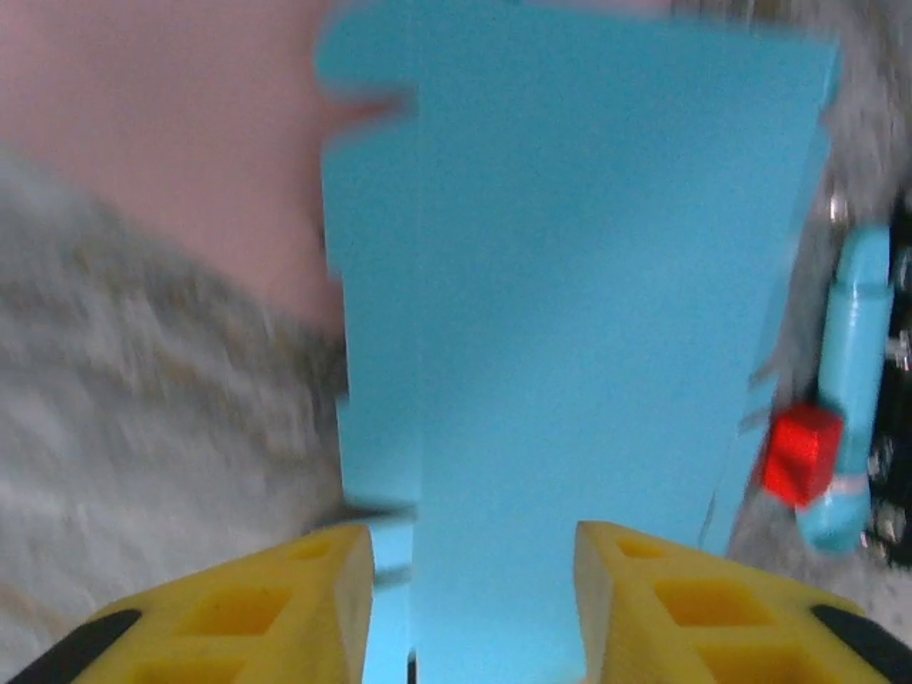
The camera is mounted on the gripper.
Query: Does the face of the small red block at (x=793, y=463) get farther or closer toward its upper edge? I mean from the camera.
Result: Closer.
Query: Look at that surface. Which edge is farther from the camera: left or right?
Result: Left.
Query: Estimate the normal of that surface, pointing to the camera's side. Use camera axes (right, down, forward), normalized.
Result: [-0.82, 0.29, -0.49]
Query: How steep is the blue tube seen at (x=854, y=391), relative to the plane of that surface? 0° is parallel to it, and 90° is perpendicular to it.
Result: 2 degrees.
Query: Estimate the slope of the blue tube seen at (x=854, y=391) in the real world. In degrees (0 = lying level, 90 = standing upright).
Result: 7 degrees.
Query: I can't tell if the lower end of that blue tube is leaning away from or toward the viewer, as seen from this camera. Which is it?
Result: Away.
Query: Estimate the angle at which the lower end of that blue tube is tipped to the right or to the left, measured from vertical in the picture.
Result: 3 degrees left.
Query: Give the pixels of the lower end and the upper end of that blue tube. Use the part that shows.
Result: (x=845, y=558) and (x=863, y=227)
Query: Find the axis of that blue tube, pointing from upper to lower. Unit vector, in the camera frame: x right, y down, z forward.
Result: [0.18, 0.93, 0.31]
